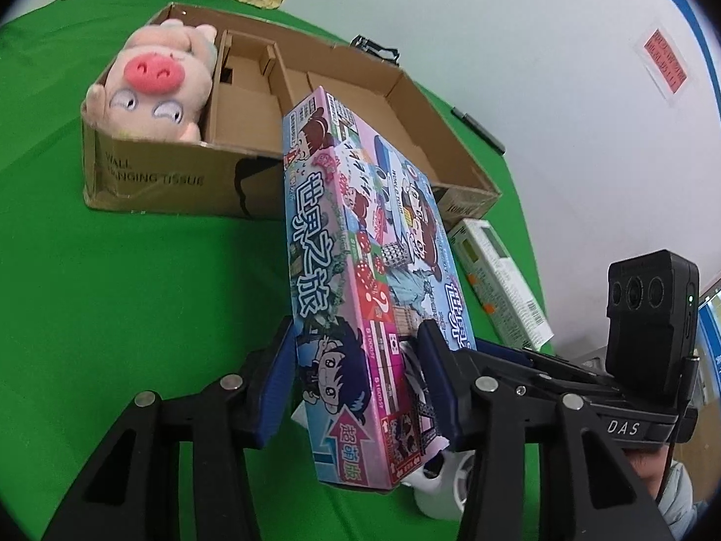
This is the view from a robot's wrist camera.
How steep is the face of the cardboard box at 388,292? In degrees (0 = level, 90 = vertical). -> 23°.
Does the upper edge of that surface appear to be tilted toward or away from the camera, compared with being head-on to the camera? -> Away.
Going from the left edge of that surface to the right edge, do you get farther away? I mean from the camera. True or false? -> True.
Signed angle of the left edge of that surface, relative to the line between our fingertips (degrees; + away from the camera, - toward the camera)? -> -49
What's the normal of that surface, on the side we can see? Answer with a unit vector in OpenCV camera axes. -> (0.77, -0.34, -0.54)
